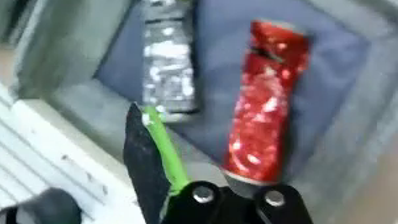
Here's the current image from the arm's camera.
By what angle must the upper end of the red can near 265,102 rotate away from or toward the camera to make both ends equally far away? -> Turn it 6 degrees away from the camera
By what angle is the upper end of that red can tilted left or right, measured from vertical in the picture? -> 14 degrees right
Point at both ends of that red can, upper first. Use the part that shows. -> 282,23 and 243,180
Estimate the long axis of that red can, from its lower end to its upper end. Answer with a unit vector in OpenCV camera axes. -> x=0.23, y=-0.96, z=-0.16
